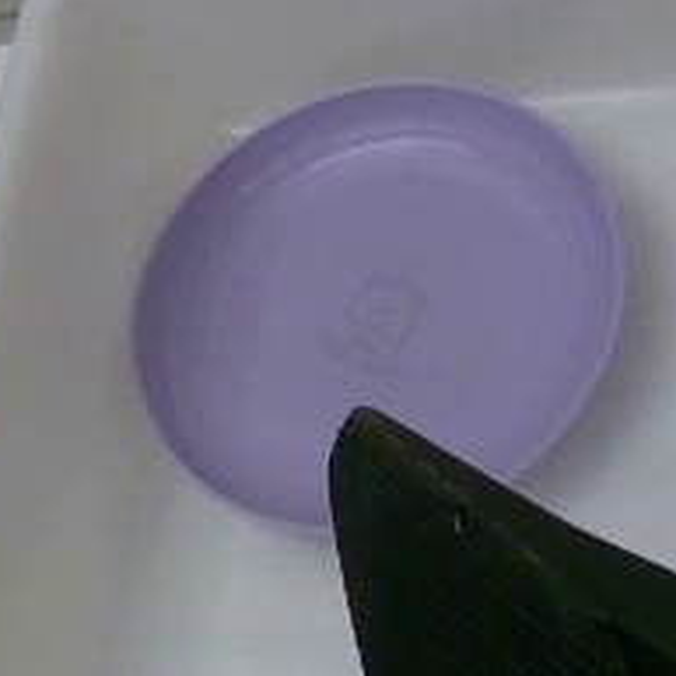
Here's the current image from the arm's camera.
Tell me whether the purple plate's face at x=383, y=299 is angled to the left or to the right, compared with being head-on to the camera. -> To the left
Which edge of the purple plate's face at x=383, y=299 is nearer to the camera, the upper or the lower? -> The lower edge
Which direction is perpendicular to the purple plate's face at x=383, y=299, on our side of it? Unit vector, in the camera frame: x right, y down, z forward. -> (-0.30, -0.35, -0.89)
